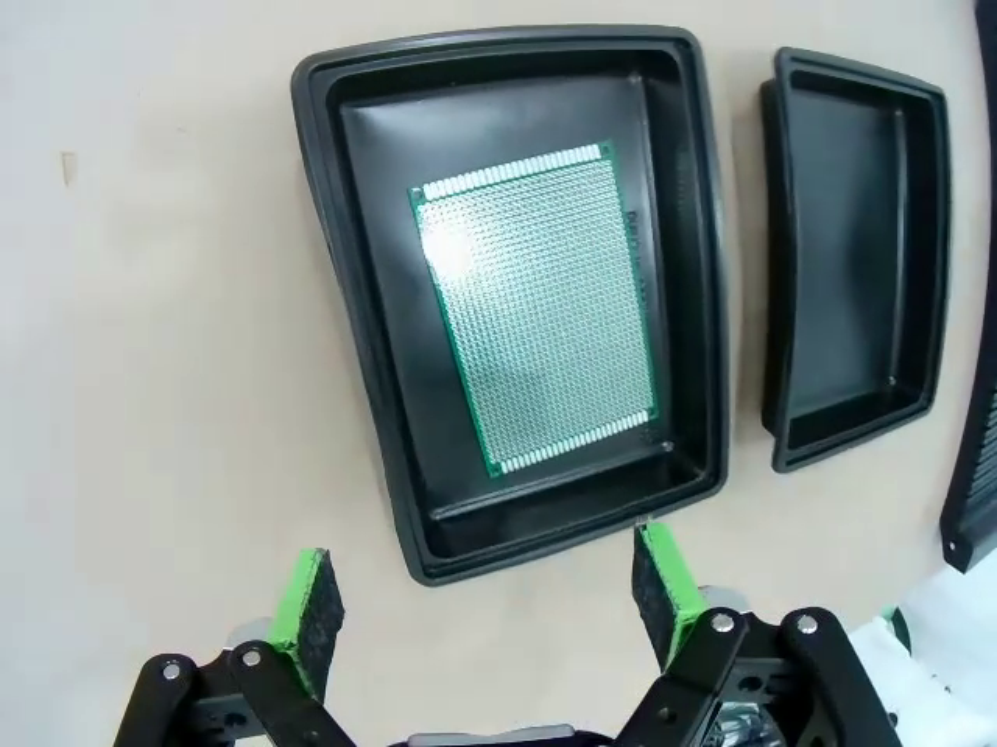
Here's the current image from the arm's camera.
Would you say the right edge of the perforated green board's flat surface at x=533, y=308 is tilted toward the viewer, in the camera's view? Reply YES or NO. NO
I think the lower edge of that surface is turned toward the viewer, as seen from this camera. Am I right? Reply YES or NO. NO
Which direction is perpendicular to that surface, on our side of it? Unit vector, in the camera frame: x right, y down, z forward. (0.26, 0.28, -0.92)
